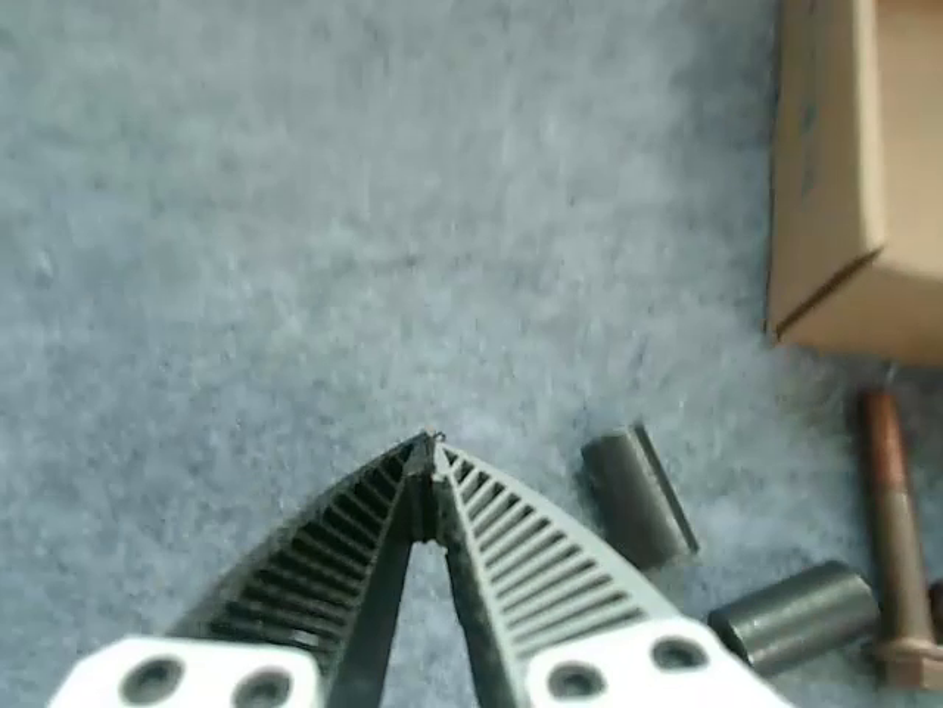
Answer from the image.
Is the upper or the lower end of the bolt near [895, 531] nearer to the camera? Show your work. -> Ends: lower [914, 688]; upper [874, 388]
Axis, upper to lower (right, down, forward): x=-0.14, y=0.88, z=-0.45
Result: lower
